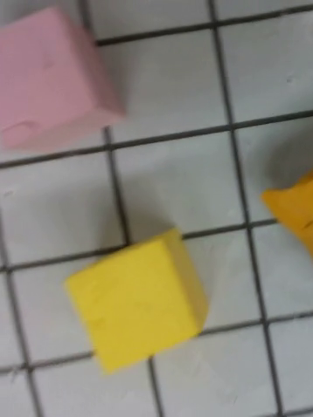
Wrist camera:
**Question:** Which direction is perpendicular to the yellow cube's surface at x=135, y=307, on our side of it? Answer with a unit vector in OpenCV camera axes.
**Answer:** x=-0.20, y=0.06, z=-0.98

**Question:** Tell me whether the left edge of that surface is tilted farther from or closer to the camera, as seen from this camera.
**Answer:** Farther.

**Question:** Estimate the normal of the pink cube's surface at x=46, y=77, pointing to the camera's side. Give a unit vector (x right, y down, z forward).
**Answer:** x=-0.21, y=0.05, z=-0.98

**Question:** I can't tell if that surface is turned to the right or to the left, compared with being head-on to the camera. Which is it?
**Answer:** Left.

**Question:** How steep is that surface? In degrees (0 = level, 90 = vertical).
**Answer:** 1 deg.

